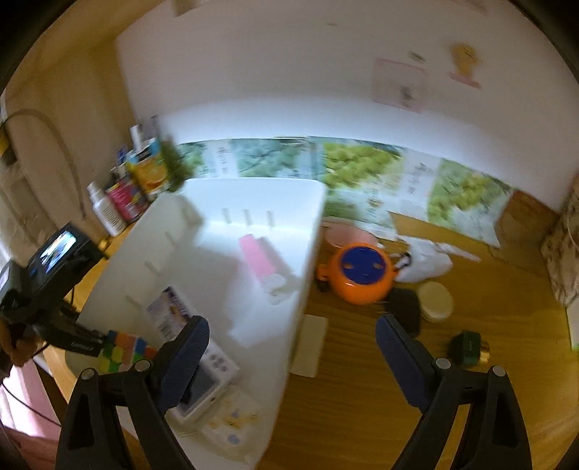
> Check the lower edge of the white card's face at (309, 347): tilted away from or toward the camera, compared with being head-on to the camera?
Toward
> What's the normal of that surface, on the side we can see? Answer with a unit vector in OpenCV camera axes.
x=-0.05, y=-0.69, z=-0.72
